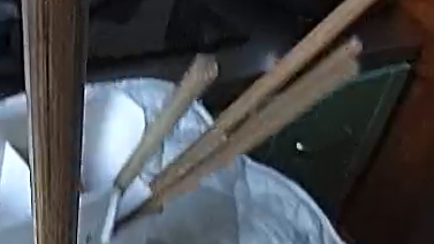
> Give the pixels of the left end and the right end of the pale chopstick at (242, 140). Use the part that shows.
(116, 228) and (365, 49)
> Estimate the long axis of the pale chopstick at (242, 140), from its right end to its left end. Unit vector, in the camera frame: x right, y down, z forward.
(-0.73, 0.54, 0.43)
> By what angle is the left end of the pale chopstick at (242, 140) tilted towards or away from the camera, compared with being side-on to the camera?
26° away
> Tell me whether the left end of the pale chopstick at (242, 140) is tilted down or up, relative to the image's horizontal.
down
